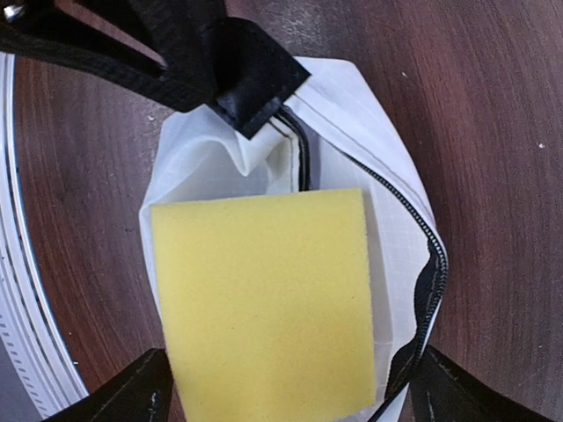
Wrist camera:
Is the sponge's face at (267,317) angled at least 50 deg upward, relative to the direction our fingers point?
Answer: no
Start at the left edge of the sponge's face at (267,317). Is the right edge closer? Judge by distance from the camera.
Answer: no
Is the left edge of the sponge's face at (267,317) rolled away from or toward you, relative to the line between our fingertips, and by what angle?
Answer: toward by 15 deg
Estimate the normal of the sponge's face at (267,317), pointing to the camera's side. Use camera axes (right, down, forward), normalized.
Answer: (0.23, -0.06, -0.97)
